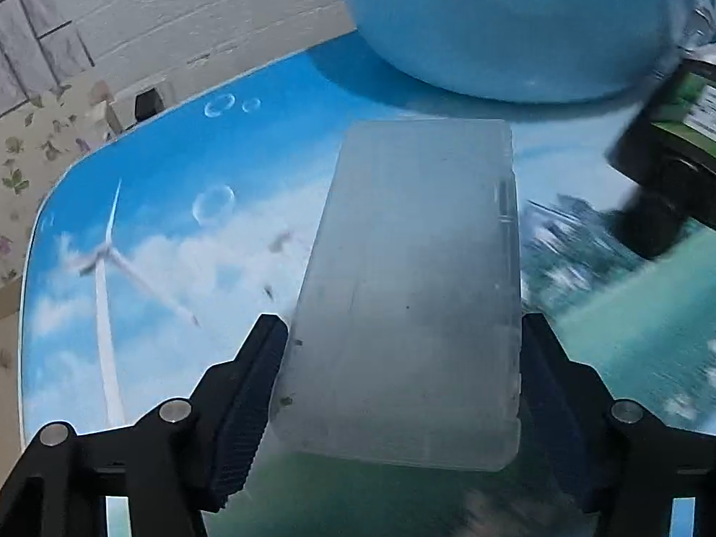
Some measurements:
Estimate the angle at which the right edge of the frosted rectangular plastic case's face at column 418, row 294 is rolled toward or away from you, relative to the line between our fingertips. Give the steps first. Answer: Normal (right, down, forward): x=-0.11, y=-0.48, z=-0.87
Line between the fingertips: x=1.00, y=0.01, z=-0.07
Result: 3° toward me
